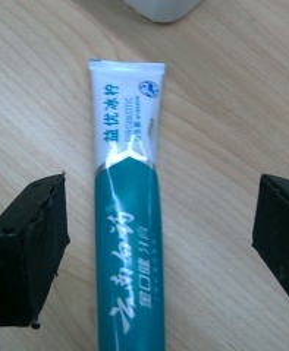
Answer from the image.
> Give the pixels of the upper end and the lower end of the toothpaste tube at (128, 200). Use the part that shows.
(127, 60) and (130, 350)
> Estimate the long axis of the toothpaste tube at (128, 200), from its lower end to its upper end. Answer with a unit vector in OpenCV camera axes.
(-0.03, -0.94, 0.35)
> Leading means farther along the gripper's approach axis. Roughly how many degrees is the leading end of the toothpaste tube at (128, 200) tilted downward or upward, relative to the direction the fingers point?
52 degrees up
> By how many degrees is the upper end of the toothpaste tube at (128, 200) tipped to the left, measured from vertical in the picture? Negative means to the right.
1
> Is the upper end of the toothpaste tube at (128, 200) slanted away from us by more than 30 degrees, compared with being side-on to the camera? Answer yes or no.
no
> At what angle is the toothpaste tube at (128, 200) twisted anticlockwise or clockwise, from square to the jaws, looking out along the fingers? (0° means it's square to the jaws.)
2 degrees anticlockwise
